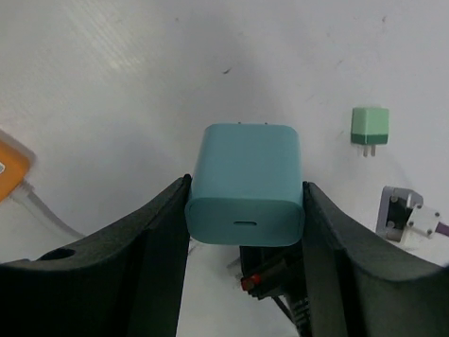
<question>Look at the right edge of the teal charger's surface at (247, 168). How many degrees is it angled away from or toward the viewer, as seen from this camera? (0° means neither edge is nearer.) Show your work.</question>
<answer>Normal (right, down, forward): (-0.04, -0.74, -0.67)
Result: 0 degrees</answer>
